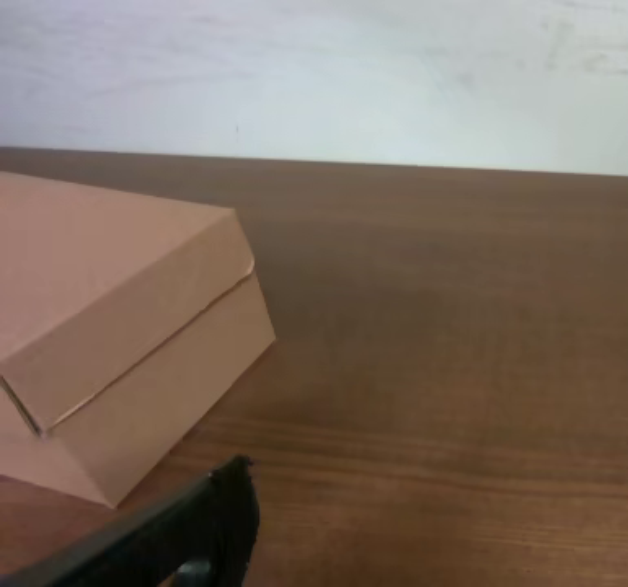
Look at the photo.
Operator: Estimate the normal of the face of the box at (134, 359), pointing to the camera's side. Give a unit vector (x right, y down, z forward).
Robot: [0.85, 0.19, -0.50]
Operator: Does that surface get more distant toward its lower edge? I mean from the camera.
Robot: Yes.
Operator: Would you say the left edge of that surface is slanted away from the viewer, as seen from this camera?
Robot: No.
